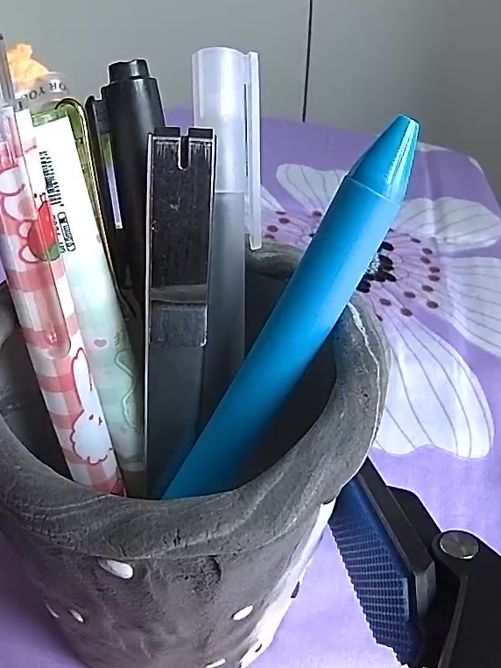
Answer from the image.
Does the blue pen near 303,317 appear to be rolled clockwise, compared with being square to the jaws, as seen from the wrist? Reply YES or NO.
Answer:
YES
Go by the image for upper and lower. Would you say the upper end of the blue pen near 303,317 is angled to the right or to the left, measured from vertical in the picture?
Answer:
To the right
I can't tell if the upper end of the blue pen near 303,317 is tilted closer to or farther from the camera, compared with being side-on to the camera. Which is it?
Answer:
Closer to the camera
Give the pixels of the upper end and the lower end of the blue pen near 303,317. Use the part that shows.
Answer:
408,117 and 183,510
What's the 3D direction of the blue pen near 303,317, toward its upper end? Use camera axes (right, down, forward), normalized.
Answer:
[0.47, -0.84, -0.27]
